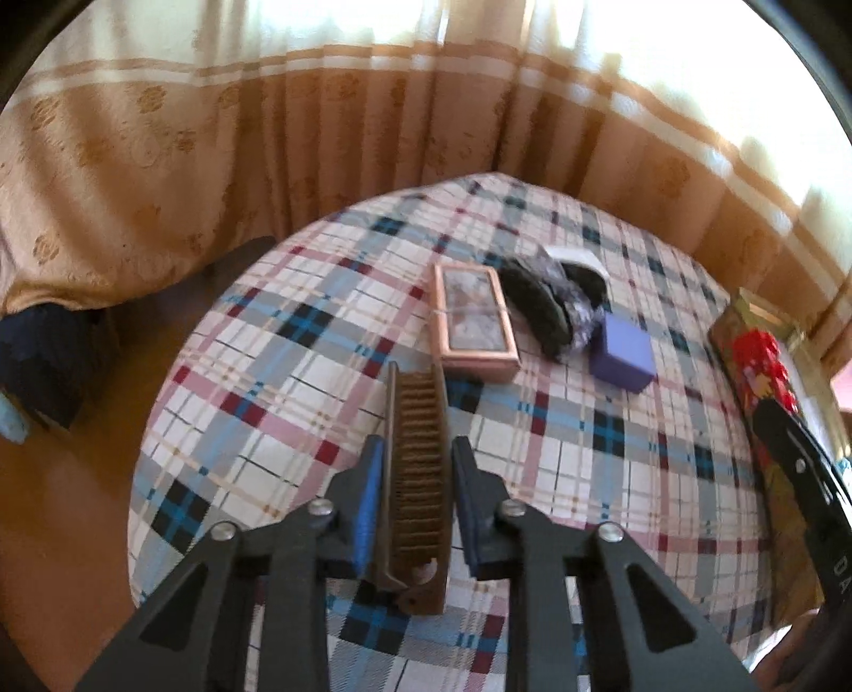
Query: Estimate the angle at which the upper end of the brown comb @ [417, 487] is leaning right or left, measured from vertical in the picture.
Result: 2 degrees right
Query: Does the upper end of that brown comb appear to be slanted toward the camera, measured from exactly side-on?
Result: No
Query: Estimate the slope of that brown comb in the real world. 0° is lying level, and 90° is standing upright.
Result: 1 degree
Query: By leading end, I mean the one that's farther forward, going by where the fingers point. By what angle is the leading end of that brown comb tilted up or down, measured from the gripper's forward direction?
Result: 38 degrees up
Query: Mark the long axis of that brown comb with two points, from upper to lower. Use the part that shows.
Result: [421, 358] and [411, 615]
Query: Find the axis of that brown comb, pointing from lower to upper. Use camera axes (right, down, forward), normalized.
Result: x=0.02, y=-0.76, z=0.65
